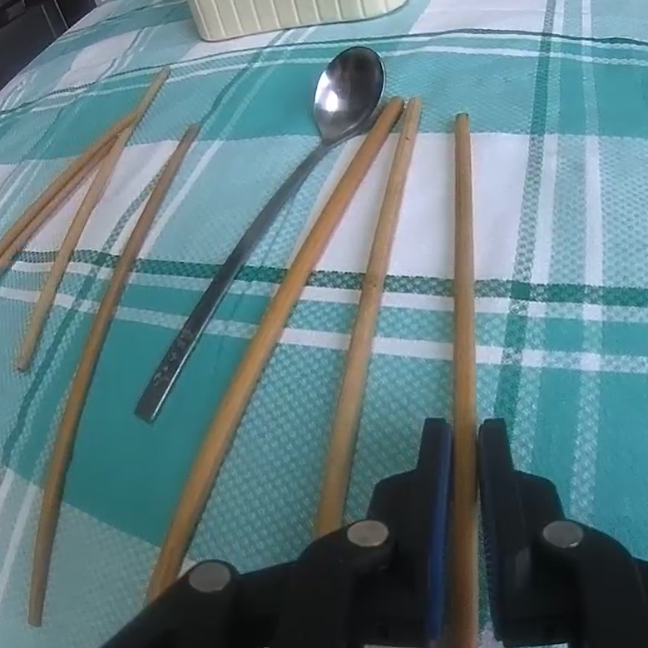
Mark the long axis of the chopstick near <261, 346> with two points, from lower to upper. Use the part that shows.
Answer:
<154, 604> and <400, 99>
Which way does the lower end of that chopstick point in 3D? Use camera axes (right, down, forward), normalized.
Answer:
x=-0.39, y=0.83, z=-0.40
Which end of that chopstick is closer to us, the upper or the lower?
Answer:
Lower.
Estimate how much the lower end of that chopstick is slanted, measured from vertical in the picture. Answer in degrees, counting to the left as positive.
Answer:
26
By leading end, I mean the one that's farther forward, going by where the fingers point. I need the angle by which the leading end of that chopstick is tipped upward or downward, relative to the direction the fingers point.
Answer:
42° up.
